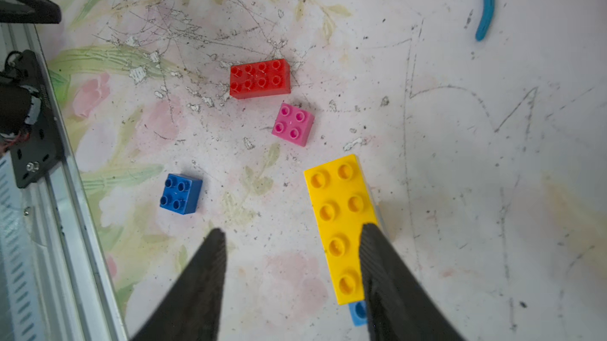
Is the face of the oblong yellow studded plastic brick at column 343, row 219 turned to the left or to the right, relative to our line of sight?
to the left
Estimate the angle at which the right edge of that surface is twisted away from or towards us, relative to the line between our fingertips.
towards us by 19 deg
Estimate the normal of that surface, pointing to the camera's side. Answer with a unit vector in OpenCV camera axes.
(-0.29, -0.03, -0.96)
